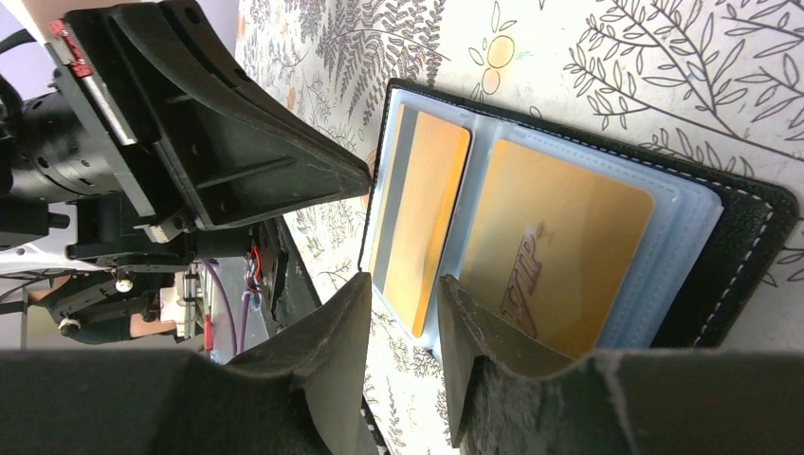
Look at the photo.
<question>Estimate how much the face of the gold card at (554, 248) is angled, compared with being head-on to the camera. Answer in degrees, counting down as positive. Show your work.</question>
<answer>Normal (right, down, forward): [-0.85, 0.05, -0.52]
Result: 6</answer>
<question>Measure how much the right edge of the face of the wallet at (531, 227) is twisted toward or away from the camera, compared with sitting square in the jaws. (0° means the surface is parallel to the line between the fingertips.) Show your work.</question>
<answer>Normal (right, down, forward): [-0.84, 0.03, -0.54]
Line between the fingertips: [1.00, -0.01, -0.02]
Result: 56° toward the camera</answer>
